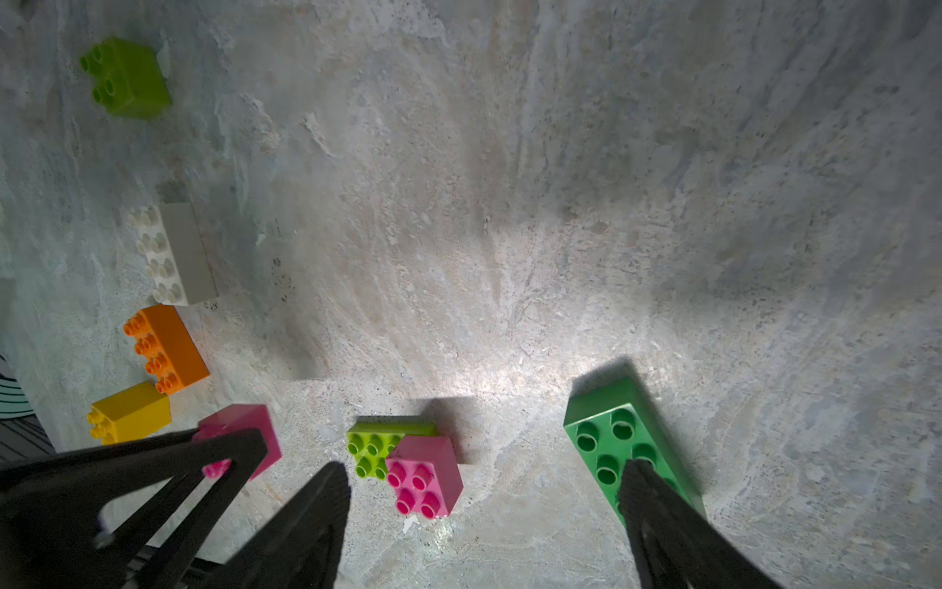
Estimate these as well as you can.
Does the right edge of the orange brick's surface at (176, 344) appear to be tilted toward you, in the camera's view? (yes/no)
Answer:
No.
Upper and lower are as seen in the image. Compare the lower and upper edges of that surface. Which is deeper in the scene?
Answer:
Upper.
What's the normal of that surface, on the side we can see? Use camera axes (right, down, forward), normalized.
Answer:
(0.74, -0.31, -0.60)
